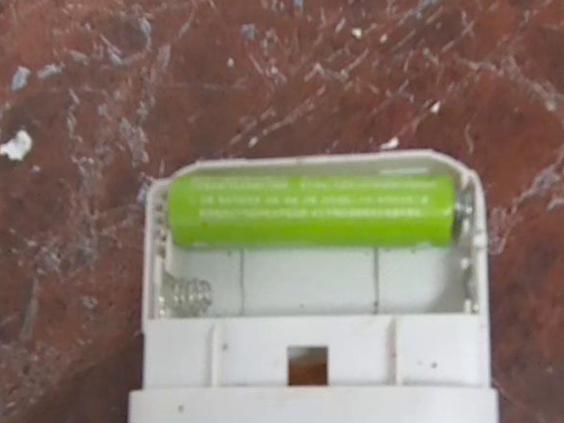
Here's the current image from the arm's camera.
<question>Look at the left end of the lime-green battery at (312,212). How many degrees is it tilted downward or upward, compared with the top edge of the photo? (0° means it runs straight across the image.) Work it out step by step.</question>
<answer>Ends: left (167,212); right (457,212)
Result: 0 degrees</answer>
